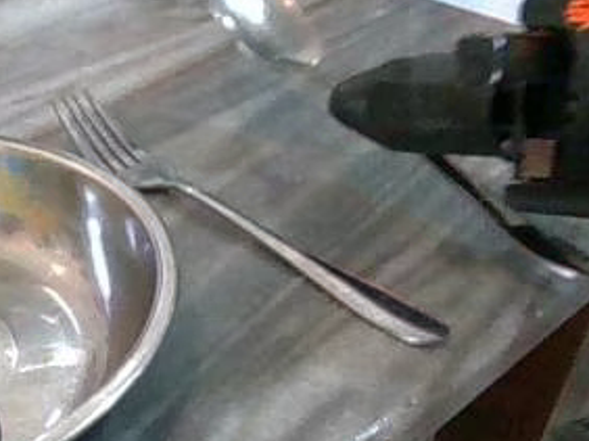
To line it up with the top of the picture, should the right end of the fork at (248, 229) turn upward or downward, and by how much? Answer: turn it 31° upward
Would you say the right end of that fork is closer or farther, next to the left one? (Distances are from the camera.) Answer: closer
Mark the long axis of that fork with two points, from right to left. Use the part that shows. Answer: (442, 344) and (49, 110)
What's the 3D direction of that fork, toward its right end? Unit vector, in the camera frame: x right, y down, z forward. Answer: (0.73, 0.41, -0.55)
